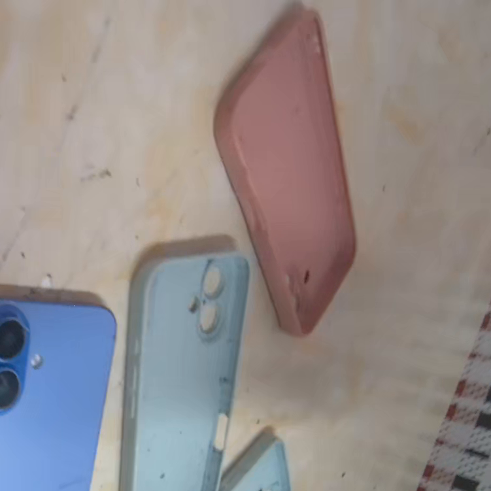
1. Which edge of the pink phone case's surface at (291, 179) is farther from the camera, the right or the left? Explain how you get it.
Normal (right, down, forward): [0.85, 0.10, -0.52]
Result: The right edge
